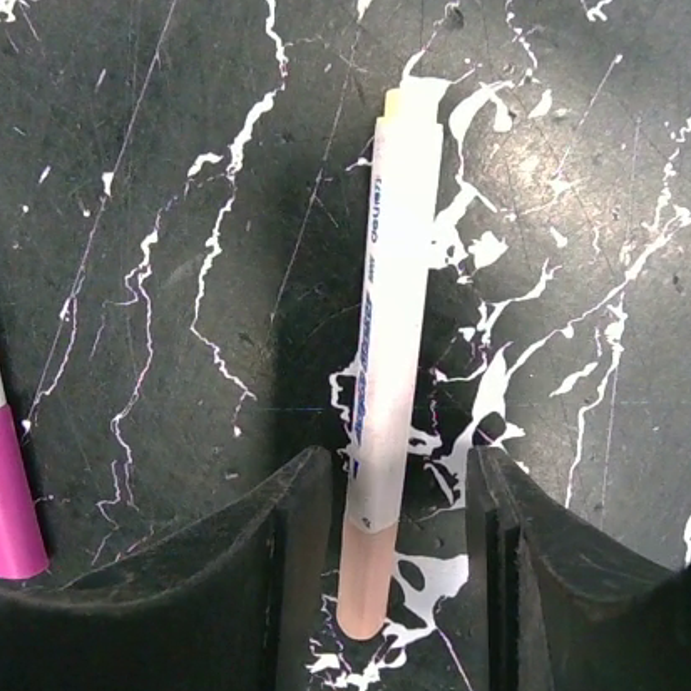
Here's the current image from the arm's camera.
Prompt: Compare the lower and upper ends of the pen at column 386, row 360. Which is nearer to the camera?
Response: Upper

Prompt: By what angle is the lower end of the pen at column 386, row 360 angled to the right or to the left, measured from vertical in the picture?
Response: 6 degrees left

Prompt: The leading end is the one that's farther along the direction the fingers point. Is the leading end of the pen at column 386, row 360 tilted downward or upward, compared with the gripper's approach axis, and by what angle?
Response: 57 degrees up

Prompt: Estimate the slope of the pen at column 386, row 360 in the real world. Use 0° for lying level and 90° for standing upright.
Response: 1 degree

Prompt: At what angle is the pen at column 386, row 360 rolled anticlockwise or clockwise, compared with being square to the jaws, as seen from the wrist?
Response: 7 degrees clockwise

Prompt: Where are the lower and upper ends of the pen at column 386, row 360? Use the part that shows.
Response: column 358, row 638 and column 416, row 76

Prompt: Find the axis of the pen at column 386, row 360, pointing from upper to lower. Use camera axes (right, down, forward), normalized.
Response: [-0.08, 0.97, 0.25]

